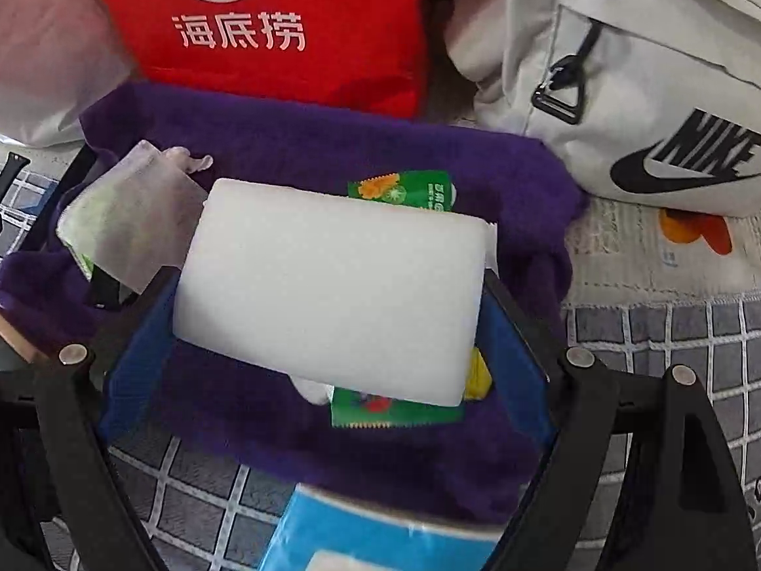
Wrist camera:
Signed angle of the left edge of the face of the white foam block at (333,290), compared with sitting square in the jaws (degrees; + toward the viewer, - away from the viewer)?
-7
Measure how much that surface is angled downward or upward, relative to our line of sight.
9 degrees up
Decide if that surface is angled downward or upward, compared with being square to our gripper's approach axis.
up
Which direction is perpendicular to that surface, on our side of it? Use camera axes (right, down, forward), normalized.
(0.00, -0.16, -0.99)
